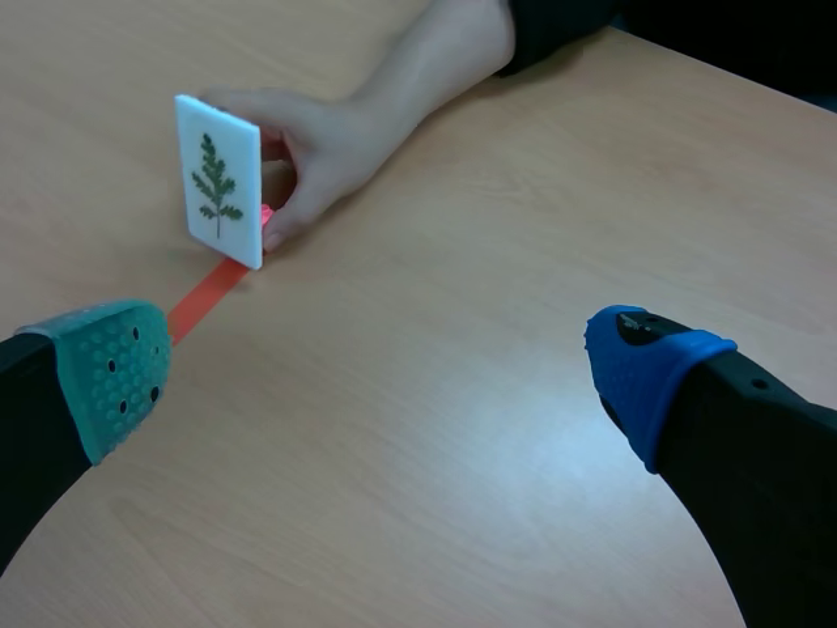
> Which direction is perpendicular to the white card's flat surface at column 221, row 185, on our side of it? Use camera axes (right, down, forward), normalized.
(-0.46, 0.51, -0.73)
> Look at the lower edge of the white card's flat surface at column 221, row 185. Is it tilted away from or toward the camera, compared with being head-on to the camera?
away
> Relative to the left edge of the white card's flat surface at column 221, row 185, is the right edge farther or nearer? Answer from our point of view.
nearer
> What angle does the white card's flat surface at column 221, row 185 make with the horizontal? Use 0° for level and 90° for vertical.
71°
